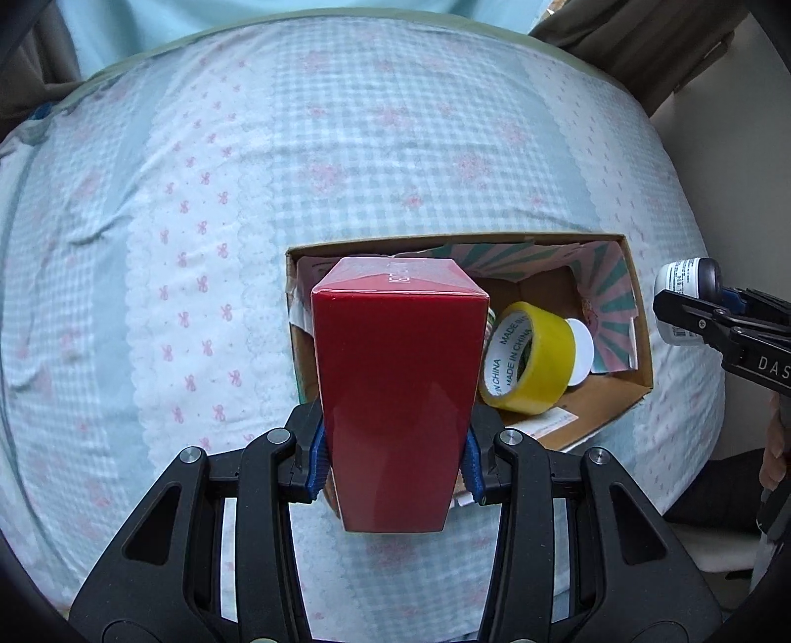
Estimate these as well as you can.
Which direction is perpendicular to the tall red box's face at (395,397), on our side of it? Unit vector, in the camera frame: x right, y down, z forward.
(0.01, 0.33, -0.94)
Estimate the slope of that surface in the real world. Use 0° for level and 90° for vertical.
27°
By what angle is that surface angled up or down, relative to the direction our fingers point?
0°
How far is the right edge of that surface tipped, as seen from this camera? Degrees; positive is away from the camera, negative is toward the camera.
1
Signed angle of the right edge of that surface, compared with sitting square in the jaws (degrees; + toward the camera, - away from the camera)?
0
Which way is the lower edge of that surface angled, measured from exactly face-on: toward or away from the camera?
away from the camera
